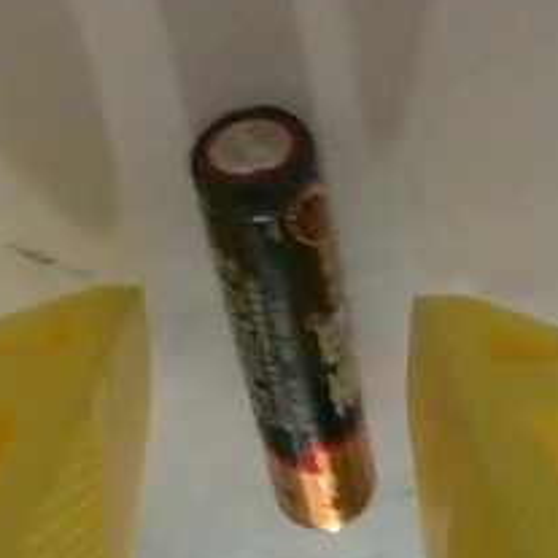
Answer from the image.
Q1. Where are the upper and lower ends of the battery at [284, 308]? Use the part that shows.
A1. [242, 110] and [331, 531]

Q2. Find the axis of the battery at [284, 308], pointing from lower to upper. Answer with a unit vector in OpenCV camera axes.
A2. (-0.16, -0.71, -0.69)

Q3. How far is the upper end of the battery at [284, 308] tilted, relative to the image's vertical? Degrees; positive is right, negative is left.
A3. -12

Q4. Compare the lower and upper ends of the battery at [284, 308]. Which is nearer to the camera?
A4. Upper

